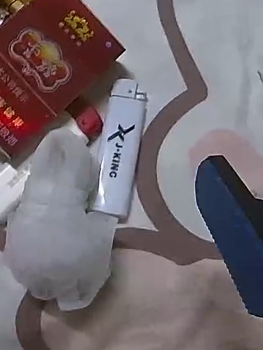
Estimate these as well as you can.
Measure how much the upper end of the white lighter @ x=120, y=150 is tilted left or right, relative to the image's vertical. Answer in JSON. {"direction": "right", "degrees": 6}
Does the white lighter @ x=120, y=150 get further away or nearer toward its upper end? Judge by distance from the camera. further away
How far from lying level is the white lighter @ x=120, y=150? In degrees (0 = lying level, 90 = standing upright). 2°
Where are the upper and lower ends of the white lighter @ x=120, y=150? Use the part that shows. x=127, y=80 and x=112, y=219
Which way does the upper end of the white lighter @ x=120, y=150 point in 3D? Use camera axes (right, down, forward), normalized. x=0.09, y=-0.95, z=0.29
